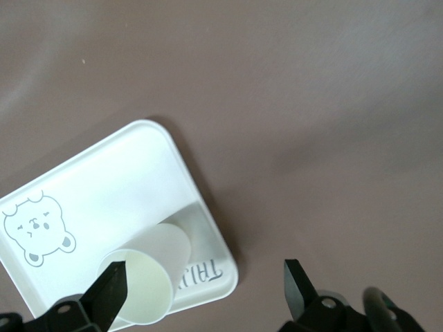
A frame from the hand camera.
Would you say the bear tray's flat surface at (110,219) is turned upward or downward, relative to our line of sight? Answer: Downward
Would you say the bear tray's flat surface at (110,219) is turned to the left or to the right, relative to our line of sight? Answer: To the left
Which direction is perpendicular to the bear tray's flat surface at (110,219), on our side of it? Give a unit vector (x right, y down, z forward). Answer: [-0.19, 0.20, -0.96]
